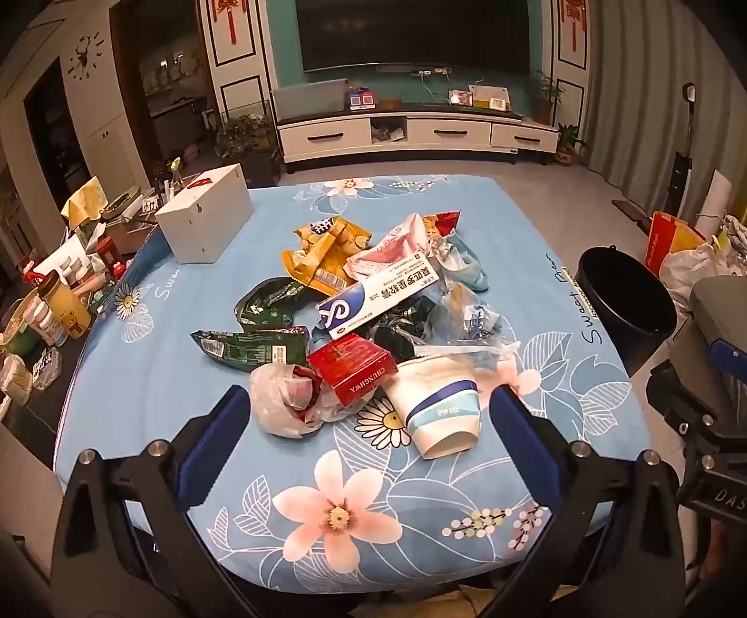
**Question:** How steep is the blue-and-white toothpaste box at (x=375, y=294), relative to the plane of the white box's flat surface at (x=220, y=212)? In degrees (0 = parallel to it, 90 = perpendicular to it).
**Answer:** 53°

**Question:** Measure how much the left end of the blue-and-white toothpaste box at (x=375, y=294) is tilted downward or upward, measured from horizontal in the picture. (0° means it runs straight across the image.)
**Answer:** Downward by 30°

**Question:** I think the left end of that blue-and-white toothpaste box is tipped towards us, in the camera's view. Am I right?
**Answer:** Yes

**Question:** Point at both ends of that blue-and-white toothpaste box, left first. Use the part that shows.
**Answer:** (x=321, y=326) and (x=430, y=262)

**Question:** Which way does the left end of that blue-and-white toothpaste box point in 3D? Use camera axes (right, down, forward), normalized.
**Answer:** [-0.86, 0.50, -0.11]

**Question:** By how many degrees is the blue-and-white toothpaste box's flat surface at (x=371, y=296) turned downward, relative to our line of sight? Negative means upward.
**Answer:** -14

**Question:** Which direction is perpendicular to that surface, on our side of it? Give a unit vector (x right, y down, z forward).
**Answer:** [0.01, -0.21, -0.98]

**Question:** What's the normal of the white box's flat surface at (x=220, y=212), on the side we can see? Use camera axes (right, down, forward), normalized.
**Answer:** [0.99, 0.06, -0.15]

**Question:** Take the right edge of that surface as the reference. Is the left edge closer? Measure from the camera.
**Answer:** Yes

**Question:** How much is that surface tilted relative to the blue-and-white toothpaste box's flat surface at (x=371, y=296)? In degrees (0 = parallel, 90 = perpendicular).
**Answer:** 82°

